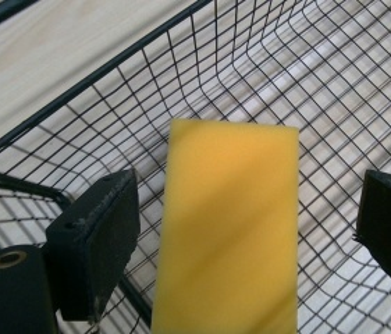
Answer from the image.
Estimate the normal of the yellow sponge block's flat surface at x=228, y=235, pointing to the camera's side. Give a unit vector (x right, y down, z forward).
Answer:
(-0.02, -0.25, -0.97)
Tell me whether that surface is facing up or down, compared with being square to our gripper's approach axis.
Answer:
up
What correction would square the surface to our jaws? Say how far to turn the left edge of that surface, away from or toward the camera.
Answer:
turn it 4 degrees away from the camera
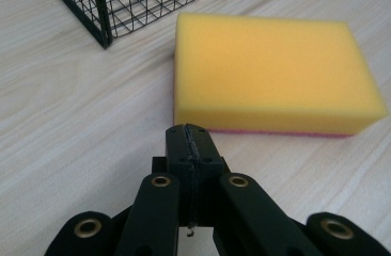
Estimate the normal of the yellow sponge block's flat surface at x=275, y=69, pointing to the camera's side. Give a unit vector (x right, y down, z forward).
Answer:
(0.14, -0.42, -0.90)
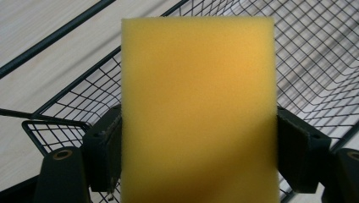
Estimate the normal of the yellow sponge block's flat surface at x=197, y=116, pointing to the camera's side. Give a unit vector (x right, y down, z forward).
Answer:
(0.01, 0.02, -1.00)
